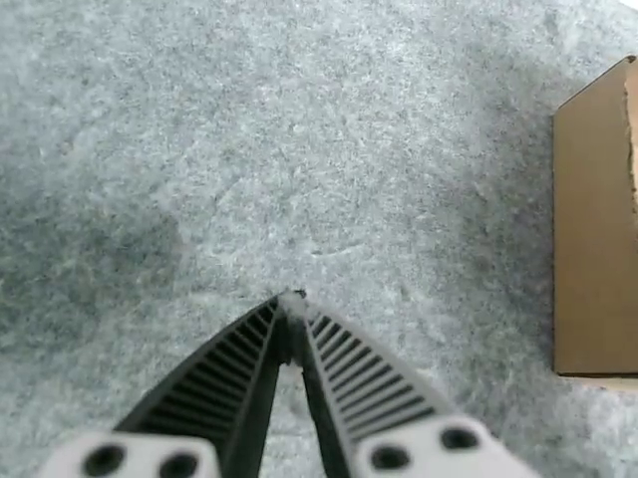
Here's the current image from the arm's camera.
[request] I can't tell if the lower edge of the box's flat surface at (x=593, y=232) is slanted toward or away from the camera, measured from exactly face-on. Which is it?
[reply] toward the camera
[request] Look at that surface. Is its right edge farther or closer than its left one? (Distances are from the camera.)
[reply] closer
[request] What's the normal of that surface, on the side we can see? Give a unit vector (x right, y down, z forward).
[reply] x=-0.95, y=-0.25, z=-0.17
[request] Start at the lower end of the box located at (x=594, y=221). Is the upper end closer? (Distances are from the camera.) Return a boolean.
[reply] false
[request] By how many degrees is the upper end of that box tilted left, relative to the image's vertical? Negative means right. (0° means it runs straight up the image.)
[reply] 0
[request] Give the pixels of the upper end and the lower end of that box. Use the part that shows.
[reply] (x=594, y=61) and (x=593, y=379)
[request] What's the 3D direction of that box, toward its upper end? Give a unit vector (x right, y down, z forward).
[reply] x=0.20, y=-0.93, z=0.32
